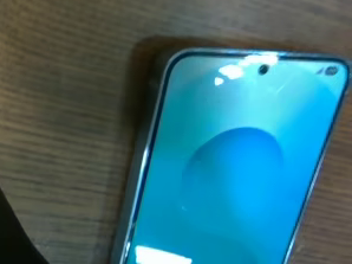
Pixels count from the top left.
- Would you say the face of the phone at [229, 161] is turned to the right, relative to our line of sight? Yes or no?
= yes
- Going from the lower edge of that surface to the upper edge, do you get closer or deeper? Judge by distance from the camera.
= closer
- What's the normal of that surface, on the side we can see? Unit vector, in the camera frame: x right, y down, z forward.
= [0.55, 0.41, -0.72]
